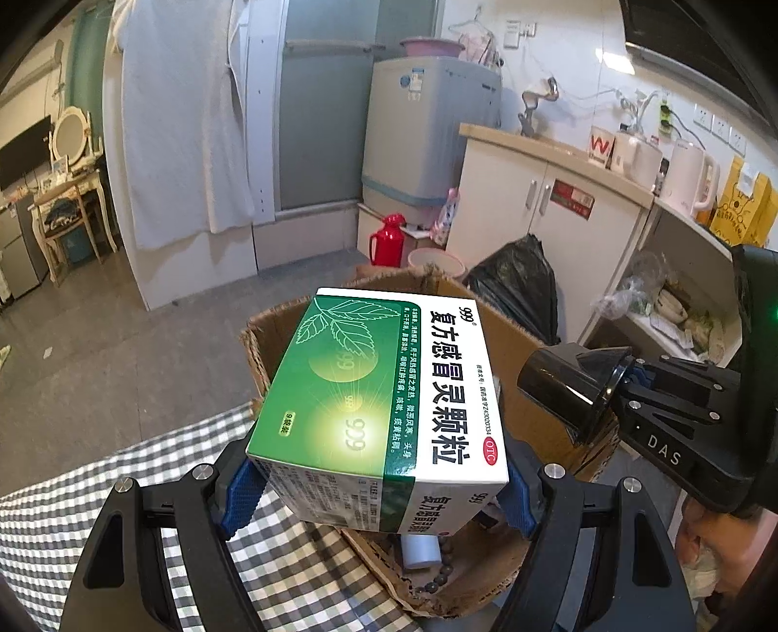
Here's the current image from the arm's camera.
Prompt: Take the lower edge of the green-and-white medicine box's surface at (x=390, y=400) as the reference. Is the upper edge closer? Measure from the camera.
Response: no

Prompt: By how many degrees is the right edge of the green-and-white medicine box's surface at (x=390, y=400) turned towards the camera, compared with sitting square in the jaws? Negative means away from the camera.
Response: -1

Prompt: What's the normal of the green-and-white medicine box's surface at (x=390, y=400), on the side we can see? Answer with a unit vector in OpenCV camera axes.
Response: [0.05, -0.78, -0.63]

